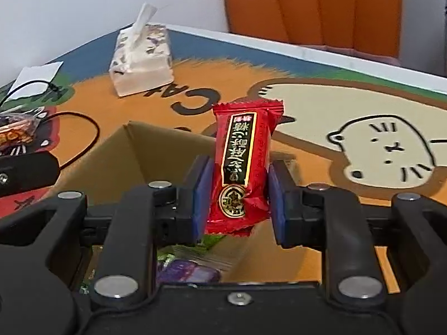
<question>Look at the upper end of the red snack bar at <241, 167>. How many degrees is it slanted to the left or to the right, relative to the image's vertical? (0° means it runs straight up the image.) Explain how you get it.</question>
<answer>Ends: upper <250, 95>; lower <233, 239>
Result: 7° right.</answer>
